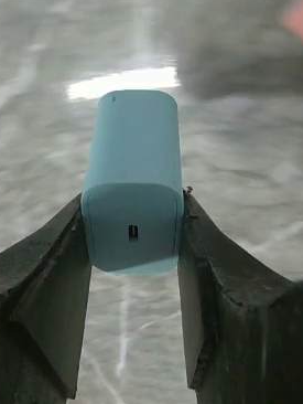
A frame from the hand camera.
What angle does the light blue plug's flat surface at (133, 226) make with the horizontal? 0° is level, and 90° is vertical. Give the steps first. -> Normal (right, down, forward): [0.00, 0.64, -0.77]
Up: [-0.34, 0.62, -0.71]
Result: 20°.
